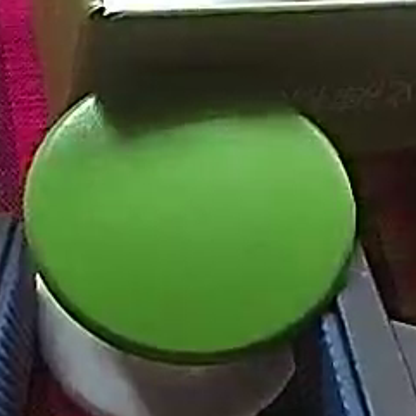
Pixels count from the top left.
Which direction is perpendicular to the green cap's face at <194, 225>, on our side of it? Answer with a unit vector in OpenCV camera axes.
(0.09, -0.47, -0.88)
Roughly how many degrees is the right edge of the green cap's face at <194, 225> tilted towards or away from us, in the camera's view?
5 degrees away from us
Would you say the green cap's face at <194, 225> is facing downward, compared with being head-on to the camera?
No
